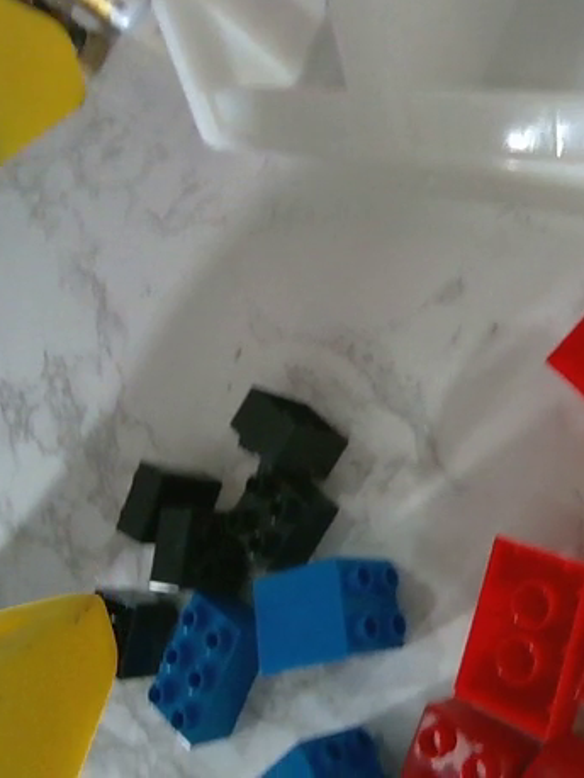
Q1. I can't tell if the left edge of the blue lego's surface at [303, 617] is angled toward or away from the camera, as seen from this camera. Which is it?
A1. Away.

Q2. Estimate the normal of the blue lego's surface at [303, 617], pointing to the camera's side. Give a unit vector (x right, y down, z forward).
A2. [-0.67, -0.24, -0.70]

